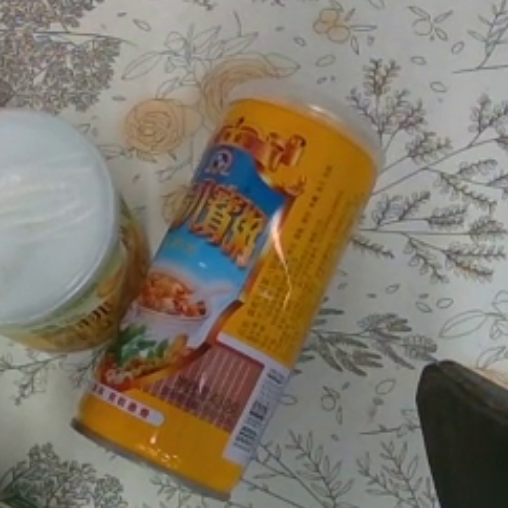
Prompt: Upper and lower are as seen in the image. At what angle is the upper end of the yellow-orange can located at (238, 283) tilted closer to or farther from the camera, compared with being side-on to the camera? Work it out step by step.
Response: Ends: upper (316, 95); lower (159, 471)
Axis, lower to upper (right, down, forward): [0.38, -0.90, 0.20]
Result: farther by 10 deg

